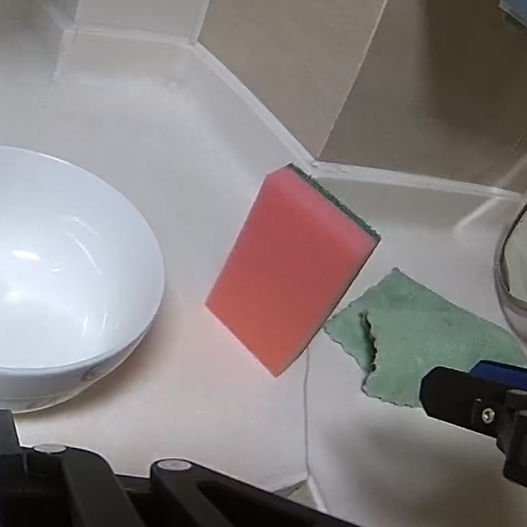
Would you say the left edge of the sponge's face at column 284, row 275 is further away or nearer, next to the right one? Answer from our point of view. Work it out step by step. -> Normal (right, down, forward): (-0.55, 0.34, -0.77)
Result: Further away
